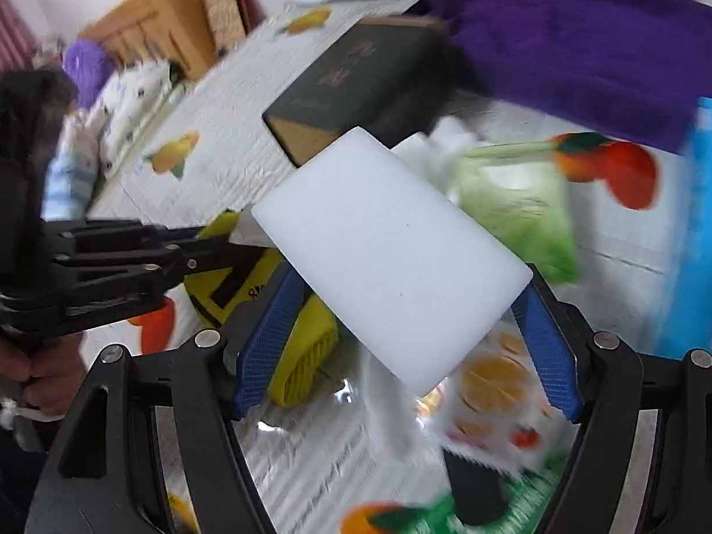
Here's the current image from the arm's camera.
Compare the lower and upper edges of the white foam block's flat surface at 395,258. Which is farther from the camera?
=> The upper edge
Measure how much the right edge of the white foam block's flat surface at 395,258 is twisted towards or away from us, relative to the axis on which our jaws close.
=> 0°
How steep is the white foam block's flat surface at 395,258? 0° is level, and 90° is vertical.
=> 14°
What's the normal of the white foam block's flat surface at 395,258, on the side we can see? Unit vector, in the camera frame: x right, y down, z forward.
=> (-0.13, -0.29, -0.95)
